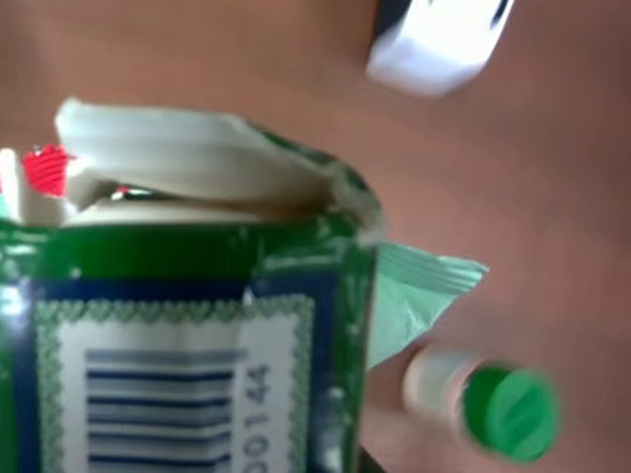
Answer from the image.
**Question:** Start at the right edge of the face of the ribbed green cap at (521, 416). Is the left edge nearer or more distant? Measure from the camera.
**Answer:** nearer

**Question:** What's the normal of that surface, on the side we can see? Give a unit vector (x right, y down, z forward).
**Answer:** x=0.53, y=-0.02, z=-0.85

